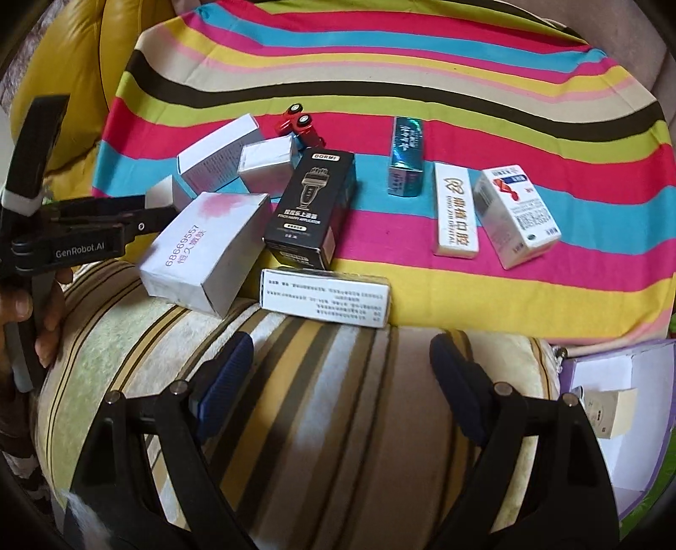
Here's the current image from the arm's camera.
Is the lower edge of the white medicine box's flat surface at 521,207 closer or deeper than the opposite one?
Closer
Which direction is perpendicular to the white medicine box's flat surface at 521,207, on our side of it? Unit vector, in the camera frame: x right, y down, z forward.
x=-0.11, y=-0.33, z=-0.94
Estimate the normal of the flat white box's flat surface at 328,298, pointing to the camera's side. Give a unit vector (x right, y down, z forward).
x=-0.16, y=0.07, z=-0.98
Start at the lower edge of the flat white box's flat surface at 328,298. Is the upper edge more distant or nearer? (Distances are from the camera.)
Nearer
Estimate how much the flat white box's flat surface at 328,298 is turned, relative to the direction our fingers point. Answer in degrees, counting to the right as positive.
-9
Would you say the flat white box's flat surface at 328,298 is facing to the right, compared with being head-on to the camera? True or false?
False
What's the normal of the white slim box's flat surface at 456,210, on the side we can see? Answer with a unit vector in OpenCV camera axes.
x=-0.09, y=-0.34, z=-0.94
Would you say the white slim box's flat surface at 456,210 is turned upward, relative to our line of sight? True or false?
True
